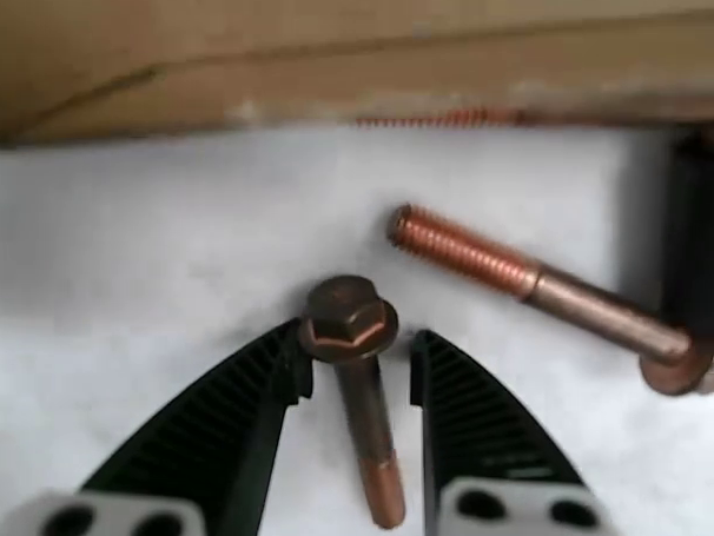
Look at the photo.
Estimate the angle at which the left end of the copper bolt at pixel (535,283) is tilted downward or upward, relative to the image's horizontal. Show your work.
Ends: left (393,215); right (709,367)
Result: 26 deg upward.

